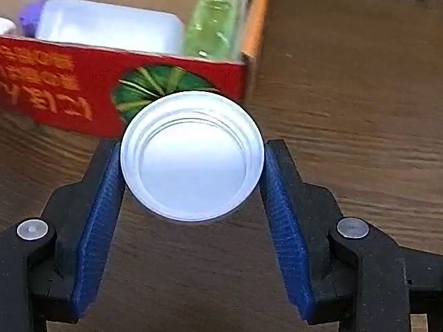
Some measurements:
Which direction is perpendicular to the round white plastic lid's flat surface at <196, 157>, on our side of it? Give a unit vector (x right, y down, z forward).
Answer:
x=0.06, y=-0.46, z=-0.89
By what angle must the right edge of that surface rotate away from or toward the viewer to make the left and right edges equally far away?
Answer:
turn it 1° toward the viewer
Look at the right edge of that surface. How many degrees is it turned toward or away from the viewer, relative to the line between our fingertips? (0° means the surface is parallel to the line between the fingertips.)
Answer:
0°
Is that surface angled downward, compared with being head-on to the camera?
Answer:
nope
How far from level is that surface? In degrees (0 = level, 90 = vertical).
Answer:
11°
